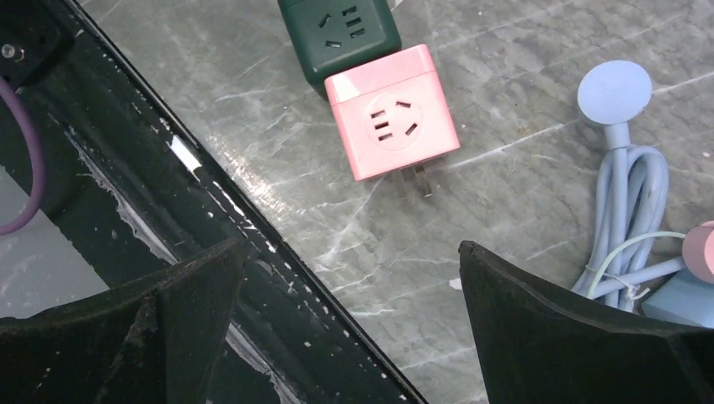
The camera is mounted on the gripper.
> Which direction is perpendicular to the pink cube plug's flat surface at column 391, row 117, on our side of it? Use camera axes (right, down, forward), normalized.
[-0.11, 0.05, -0.99]
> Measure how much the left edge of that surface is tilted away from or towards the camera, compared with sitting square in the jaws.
5° away from the camera.
